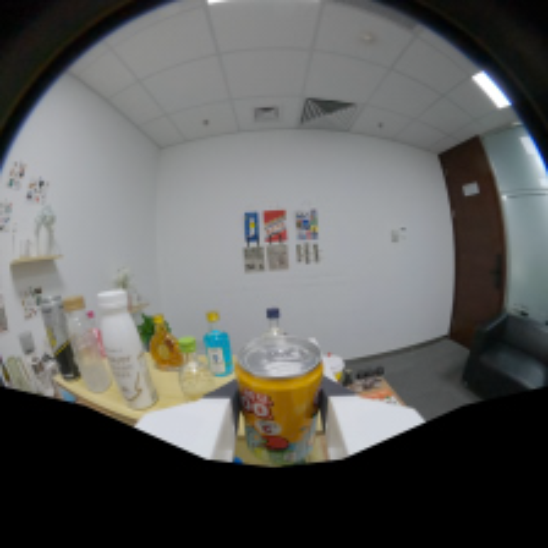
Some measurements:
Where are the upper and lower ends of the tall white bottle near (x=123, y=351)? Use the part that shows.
(x=111, y=291) and (x=145, y=408)
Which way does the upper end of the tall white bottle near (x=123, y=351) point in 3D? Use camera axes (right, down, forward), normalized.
x=-0.12, y=-0.99, z=-0.03
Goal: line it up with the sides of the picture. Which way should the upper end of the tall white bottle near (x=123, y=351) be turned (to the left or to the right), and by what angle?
turn it to the right by 16 degrees
